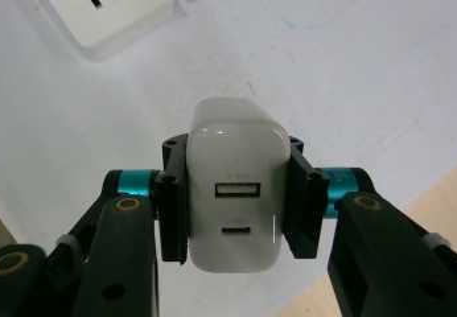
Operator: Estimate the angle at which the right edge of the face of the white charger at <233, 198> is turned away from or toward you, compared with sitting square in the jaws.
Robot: toward me by 1 deg
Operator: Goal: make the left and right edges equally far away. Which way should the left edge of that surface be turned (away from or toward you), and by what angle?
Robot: turn it away from me by 6 deg
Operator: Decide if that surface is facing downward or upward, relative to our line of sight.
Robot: downward
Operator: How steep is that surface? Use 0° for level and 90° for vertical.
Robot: 18 deg
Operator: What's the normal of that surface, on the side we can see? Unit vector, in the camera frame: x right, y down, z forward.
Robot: x=0.08, y=0.25, z=-0.96
